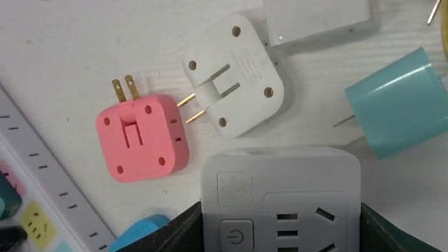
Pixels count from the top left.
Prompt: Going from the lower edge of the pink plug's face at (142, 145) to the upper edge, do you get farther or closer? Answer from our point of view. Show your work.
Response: Normal (right, down, forward): x=-0.51, y=0.09, z=-0.86
Result: closer

